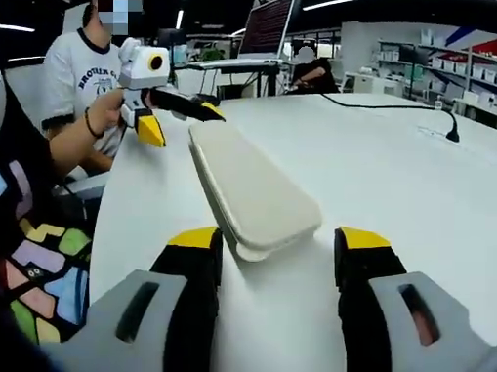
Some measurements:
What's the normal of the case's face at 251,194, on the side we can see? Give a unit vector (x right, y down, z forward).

x=-0.07, y=-0.82, z=-0.56

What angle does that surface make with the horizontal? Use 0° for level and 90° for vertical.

3 deg.

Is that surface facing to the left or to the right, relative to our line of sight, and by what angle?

7 deg to the left.

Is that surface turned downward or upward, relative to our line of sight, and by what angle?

53 deg upward.

